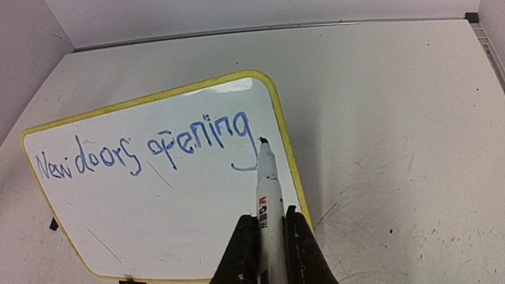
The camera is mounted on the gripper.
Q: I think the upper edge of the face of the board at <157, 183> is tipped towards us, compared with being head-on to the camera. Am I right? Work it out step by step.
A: Normal (right, down, forward): [-0.10, 0.38, -0.92]
Result: Yes.
